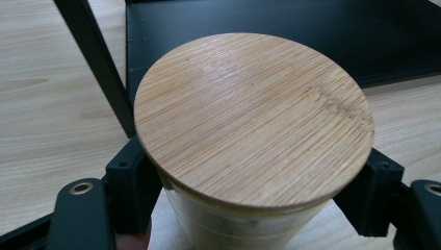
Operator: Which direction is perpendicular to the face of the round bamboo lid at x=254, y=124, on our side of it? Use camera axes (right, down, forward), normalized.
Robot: (0.03, -0.62, -0.79)
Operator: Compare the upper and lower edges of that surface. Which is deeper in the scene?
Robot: The upper edge.
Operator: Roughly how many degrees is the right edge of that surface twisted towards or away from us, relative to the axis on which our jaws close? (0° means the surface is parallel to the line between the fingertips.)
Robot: 2 deg away from us.
